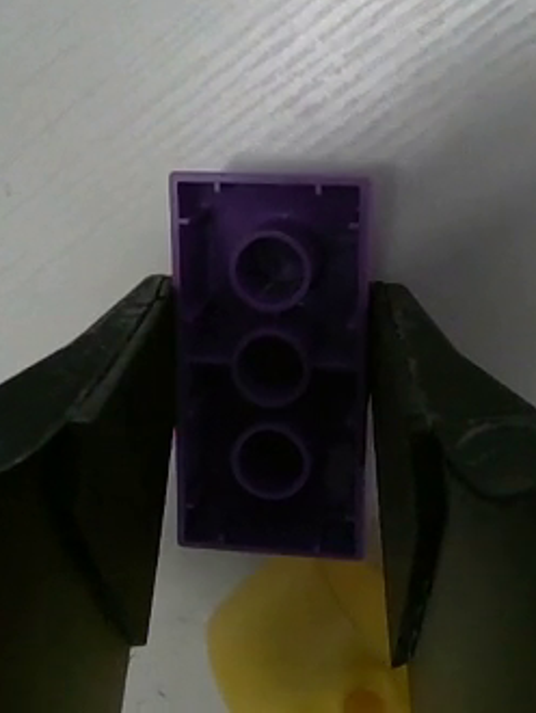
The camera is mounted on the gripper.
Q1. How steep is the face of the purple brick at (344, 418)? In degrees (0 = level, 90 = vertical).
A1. 11°

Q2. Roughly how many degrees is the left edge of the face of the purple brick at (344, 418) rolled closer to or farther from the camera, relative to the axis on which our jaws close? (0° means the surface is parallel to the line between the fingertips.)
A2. 1° farther

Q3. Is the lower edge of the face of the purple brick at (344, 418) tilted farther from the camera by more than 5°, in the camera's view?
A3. Yes

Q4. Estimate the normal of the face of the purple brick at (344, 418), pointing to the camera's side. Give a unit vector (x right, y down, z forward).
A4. (-0.07, 0.20, -0.98)

